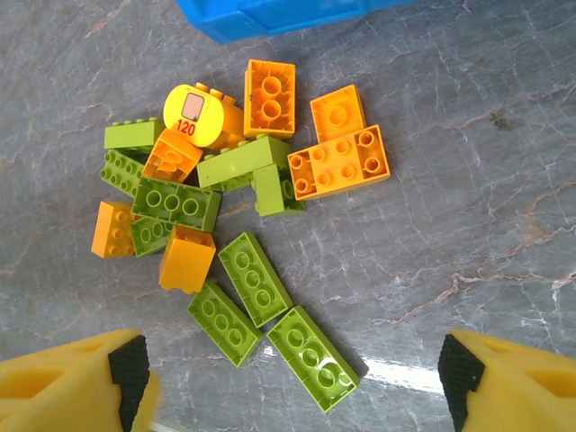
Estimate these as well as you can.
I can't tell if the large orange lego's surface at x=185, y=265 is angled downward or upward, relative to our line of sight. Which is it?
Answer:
Downward.
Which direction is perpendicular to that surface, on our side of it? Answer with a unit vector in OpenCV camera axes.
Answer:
(0.28, 0.35, -0.89)
